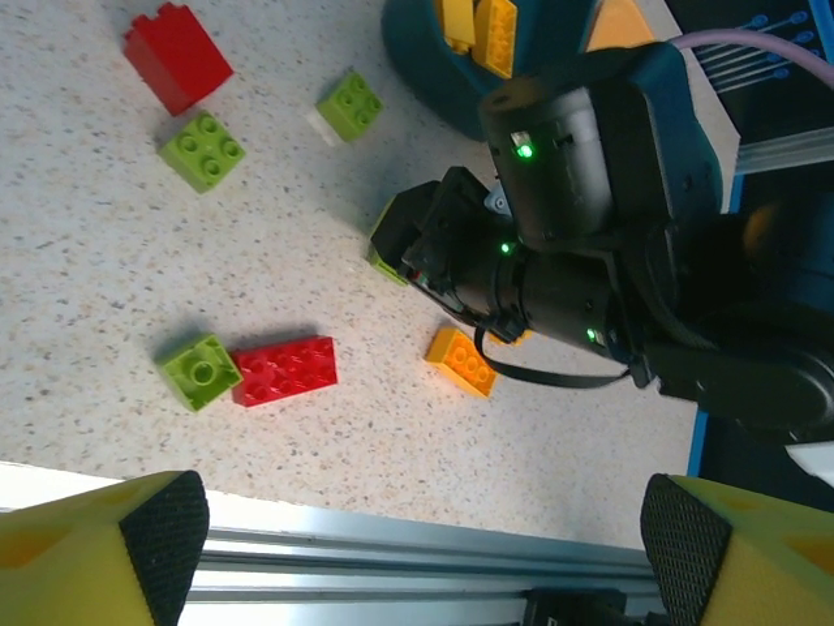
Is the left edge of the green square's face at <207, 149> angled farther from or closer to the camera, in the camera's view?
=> Closer.
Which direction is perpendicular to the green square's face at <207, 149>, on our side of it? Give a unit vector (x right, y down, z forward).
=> (0.64, 0.05, -0.77)
